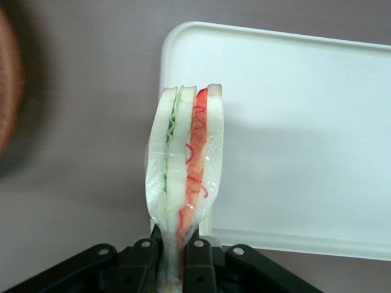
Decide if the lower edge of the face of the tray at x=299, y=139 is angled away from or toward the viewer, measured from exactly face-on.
Away from the viewer

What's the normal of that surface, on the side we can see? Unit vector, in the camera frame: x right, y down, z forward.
(-0.02, 0.29, -0.96)

